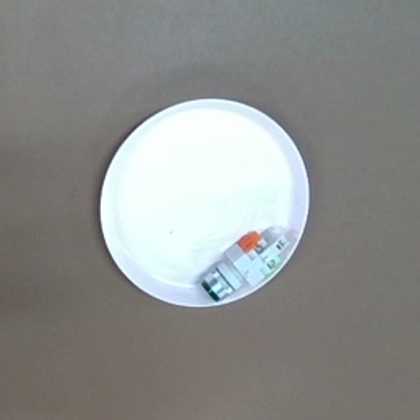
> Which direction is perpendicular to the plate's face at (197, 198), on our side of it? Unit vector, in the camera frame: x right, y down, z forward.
(0.20, 0.21, -0.96)
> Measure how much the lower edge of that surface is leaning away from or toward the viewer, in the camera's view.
11 deg away.
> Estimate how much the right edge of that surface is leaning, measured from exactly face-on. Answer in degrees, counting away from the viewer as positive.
11
